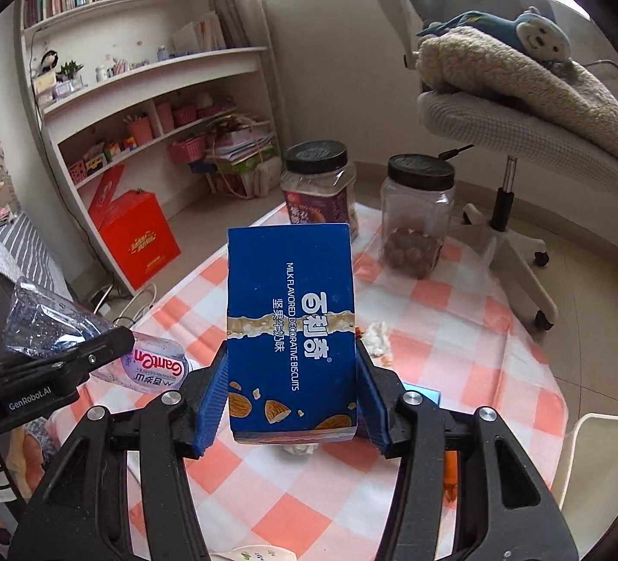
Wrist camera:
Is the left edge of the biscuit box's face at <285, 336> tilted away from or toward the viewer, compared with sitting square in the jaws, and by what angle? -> Away by 1 degree
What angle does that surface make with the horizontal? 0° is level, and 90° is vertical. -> 38 degrees
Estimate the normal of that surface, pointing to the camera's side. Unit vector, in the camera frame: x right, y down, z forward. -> (0.04, -0.16, -0.99)
